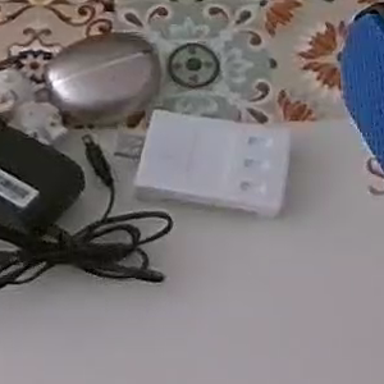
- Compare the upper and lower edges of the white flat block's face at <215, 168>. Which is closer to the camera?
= lower
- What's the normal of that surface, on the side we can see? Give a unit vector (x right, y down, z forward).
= x=0.09, y=-0.47, z=-0.88
